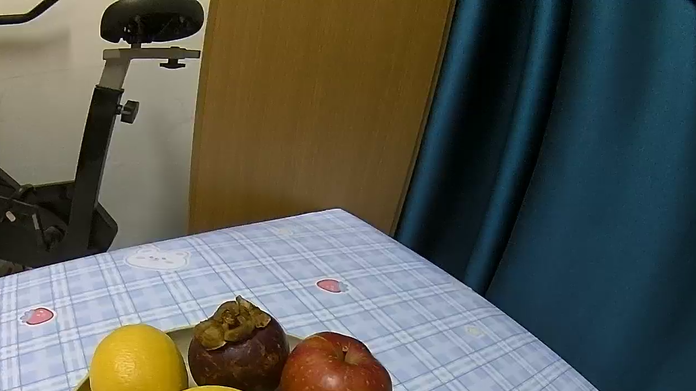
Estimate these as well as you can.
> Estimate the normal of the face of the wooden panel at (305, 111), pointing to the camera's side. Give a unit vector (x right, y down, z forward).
(0.19, 0.33, -0.93)
